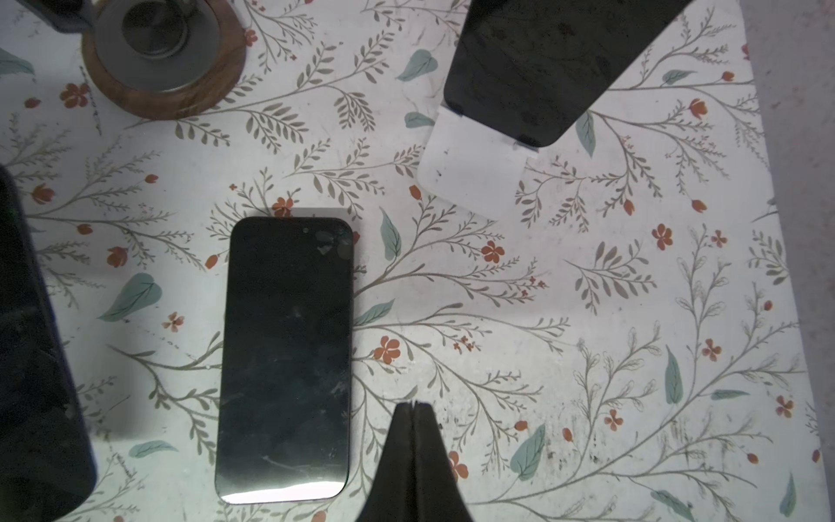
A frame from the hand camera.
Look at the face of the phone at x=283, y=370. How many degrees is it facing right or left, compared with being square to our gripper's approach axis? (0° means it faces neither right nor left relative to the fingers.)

7° right

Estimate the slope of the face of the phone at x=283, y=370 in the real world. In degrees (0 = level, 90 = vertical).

1°

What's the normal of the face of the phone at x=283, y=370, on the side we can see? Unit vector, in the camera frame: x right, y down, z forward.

x=0.12, y=-0.09, z=-0.99

